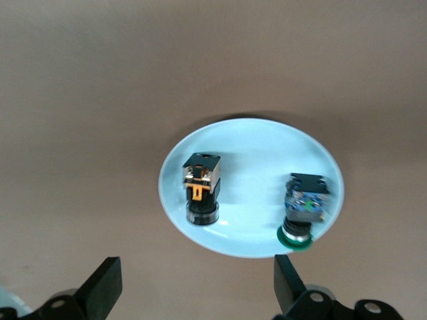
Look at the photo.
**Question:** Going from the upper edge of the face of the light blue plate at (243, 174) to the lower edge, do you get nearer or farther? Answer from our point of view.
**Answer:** farther

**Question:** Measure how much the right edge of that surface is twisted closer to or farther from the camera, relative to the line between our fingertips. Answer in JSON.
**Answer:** {"direction": "closer", "degrees": 7}

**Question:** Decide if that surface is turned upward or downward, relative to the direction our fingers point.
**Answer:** down

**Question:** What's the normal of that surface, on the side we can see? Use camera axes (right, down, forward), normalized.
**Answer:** x=-0.13, y=0.55, z=-0.83

